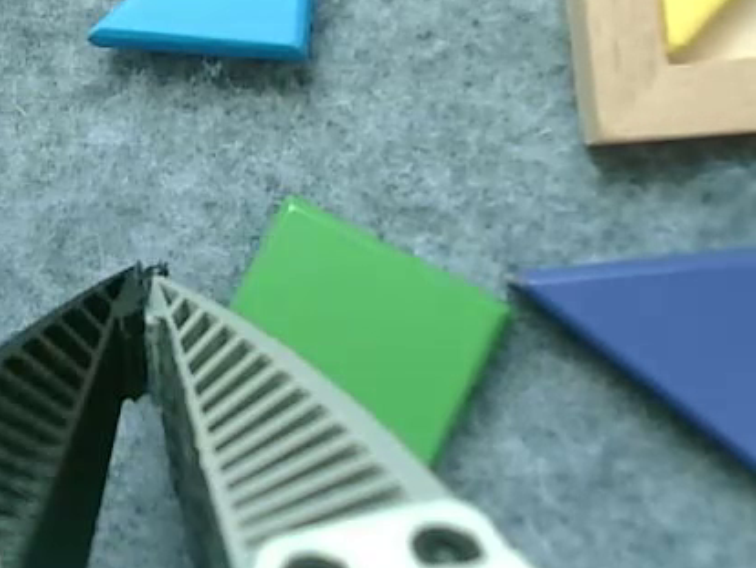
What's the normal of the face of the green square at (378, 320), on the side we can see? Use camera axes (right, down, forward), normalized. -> (0.03, 0.08, -1.00)
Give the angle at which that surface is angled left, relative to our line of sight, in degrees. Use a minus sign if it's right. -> -2
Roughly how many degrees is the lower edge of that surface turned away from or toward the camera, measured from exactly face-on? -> 7° away
